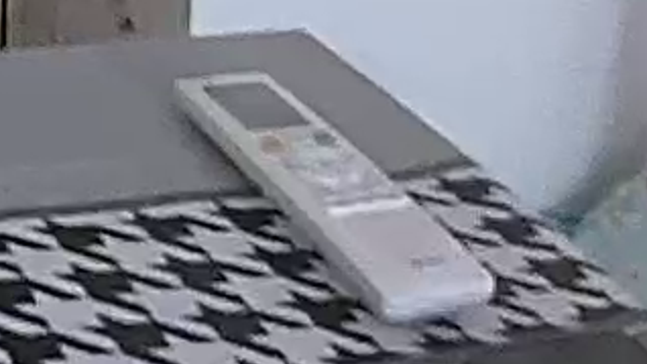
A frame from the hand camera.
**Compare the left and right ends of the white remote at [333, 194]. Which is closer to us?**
The right end

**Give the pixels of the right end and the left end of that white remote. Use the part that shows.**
[470, 324] and [189, 68]

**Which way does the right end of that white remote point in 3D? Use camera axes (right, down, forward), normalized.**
x=0.52, y=0.43, z=-0.74

